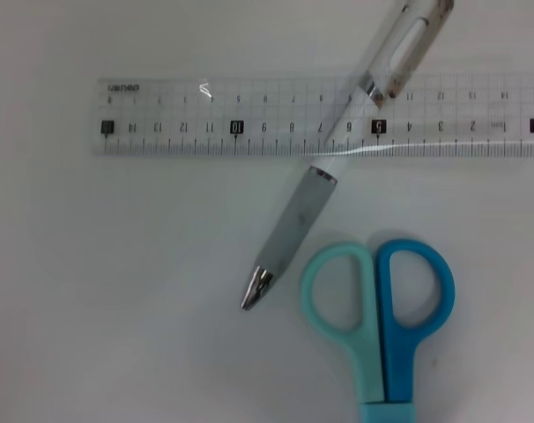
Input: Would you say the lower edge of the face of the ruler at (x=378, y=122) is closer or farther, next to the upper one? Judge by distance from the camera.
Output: Closer.
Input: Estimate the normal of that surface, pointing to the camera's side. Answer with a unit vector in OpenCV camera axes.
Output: (-0.19, -0.19, -0.96)
